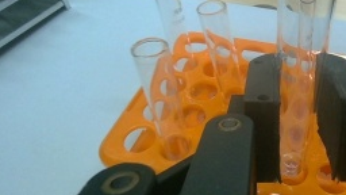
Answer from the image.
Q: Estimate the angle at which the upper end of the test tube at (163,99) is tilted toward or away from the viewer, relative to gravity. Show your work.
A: Ends: upper (149,37); lower (177,160)
Axis, lower to upper (right, down, forward): x=-0.14, y=-0.73, z=-0.67
Up: x=-0.20, y=-0.66, z=-0.72
Result: 4° away from the viewer.
